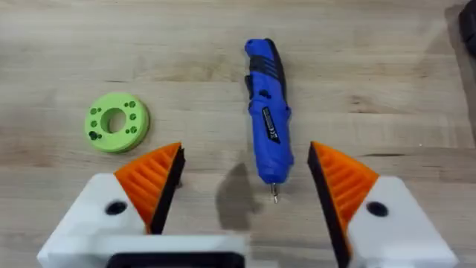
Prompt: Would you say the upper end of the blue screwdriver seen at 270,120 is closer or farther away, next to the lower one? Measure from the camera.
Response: farther away

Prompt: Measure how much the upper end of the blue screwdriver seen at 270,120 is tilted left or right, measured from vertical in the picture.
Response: left by 4 degrees

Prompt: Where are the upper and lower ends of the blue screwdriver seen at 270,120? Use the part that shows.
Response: 264,37 and 275,202

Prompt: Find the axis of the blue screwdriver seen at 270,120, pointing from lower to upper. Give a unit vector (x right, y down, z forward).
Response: (-0.04, -0.97, 0.26)

